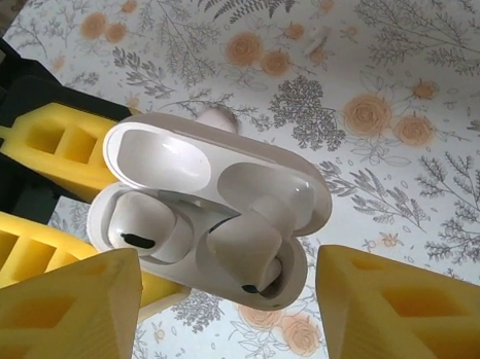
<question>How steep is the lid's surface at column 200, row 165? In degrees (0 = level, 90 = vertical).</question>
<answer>46 degrees</answer>
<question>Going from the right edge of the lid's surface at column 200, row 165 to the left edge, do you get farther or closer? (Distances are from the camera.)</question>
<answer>farther</answer>
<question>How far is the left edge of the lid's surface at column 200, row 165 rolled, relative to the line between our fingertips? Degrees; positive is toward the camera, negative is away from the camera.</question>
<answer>-12</answer>
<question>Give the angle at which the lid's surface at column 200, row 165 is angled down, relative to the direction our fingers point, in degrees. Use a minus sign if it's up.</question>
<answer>3</answer>
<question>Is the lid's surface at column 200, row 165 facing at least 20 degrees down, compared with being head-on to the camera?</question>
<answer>yes</answer>
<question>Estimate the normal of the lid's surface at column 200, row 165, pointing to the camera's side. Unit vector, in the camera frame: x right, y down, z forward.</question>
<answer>[-0.16, 0.60, -0.78]</answer>
